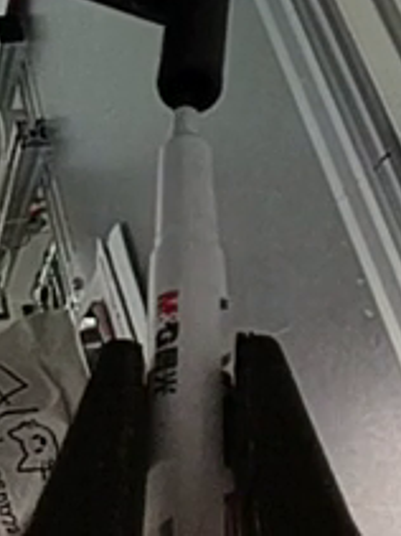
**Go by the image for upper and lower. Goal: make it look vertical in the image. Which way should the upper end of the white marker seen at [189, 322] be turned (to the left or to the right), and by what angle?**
0°.

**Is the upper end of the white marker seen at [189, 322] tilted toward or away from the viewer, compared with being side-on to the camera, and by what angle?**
Away from the viewer by 47°.

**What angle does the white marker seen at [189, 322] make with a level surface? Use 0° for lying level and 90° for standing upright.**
22°.

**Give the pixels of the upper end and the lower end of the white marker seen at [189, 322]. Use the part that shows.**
[188, 110] and [191, 535]

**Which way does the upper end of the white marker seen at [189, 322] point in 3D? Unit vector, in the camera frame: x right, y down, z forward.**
(-0.02, -0.68, 0.73)

